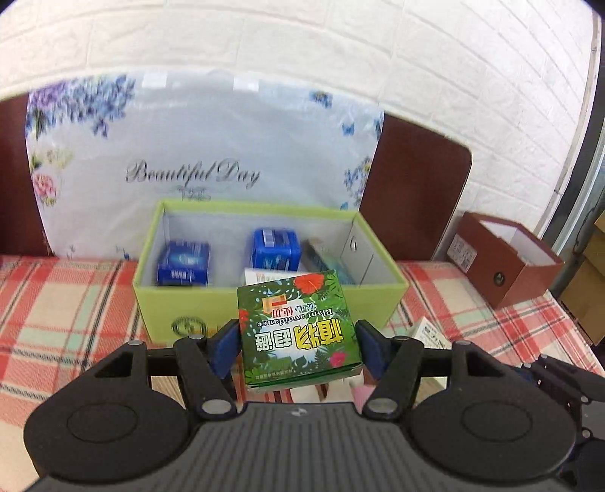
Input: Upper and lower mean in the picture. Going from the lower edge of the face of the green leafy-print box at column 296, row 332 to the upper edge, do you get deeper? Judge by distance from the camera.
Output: yes
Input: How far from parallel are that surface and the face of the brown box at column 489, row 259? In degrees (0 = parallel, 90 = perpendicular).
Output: 76°
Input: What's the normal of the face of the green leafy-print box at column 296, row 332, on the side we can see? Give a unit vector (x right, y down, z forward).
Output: [0.01, -0.67, -0.75]
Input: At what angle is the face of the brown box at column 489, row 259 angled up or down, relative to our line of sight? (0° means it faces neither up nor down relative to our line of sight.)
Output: down by 1°
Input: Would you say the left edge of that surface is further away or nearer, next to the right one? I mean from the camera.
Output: further away
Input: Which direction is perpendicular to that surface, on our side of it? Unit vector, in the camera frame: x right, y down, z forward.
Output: [-0.94, -0.01, -0.34]
